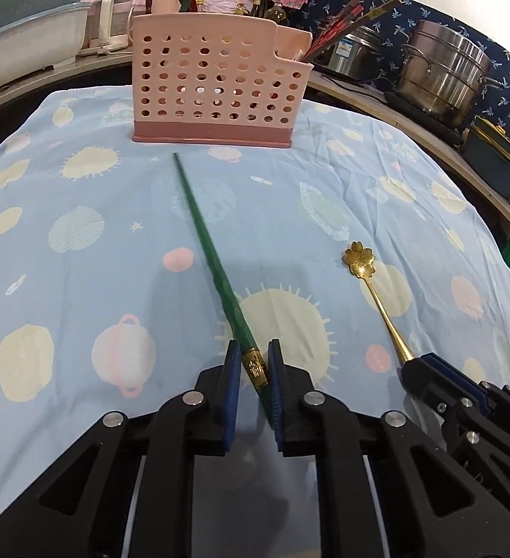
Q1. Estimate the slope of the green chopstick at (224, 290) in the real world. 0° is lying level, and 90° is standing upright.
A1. 1 degree

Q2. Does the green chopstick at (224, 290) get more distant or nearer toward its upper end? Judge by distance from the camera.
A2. more distant

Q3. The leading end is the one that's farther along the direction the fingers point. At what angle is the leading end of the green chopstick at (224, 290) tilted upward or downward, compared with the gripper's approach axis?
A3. 41 degrees up

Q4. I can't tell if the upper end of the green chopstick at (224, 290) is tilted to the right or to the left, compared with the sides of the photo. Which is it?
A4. left

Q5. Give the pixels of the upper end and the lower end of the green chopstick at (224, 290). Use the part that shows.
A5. (175, 152) and (280, 425)

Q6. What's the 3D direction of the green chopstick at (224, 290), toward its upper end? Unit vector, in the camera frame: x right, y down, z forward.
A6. [-0.37, -0.78, 0.51]

